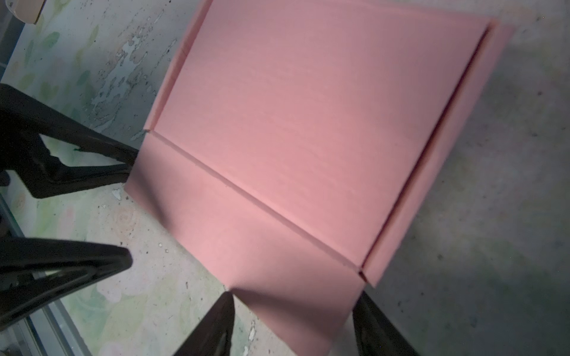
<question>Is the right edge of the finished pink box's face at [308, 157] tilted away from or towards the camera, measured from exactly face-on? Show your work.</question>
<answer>Normal (right, down, forward): x=-0.36, y=-0.17, z=-0.92
Result: Towards</answer>
